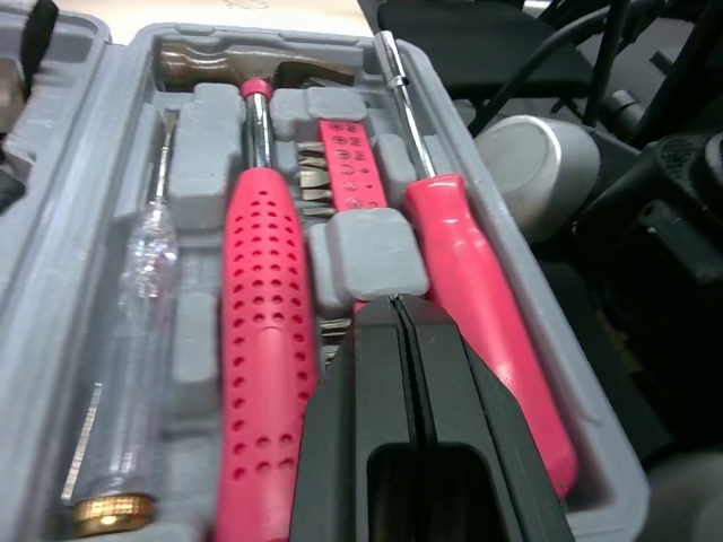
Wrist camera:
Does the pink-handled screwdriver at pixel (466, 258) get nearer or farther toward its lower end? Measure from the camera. Nearer.
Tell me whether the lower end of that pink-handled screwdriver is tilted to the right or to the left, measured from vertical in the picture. To the right.
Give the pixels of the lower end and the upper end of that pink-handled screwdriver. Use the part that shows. (565, 495) and (371, 37)
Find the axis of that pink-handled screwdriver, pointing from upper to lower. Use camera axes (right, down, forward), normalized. (0.18, 0.77, -0.61)
